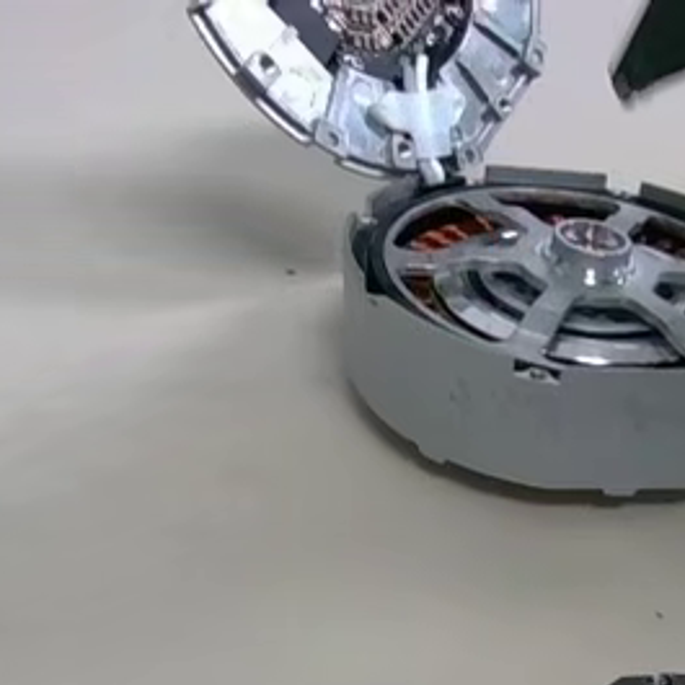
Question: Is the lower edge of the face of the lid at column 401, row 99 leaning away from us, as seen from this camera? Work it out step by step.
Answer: Normal (right, down, forward): x=0.48, y=-0.28, z=-0.83
Result: No

